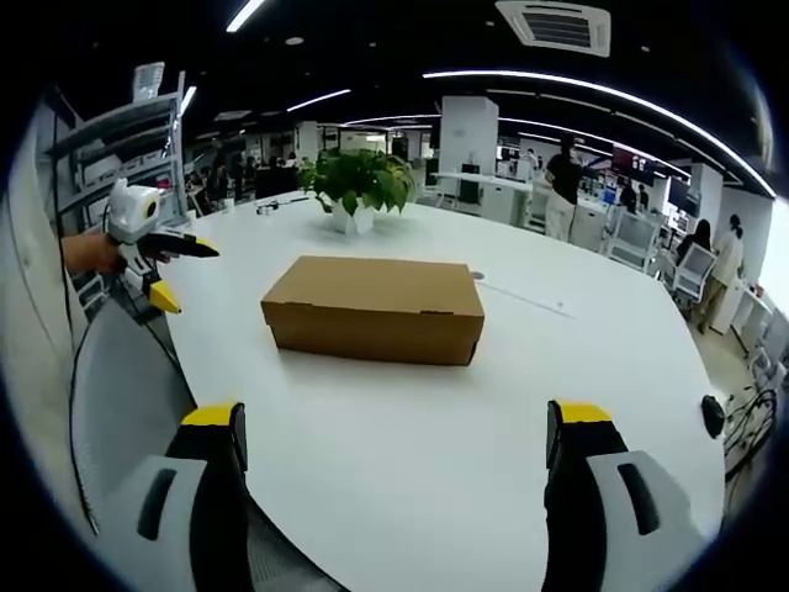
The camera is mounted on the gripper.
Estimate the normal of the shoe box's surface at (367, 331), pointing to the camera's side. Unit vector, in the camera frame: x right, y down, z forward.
x=-0.09, y=0.55, z=-0.83

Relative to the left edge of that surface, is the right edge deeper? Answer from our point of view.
Nope.

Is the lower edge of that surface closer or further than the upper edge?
Further.

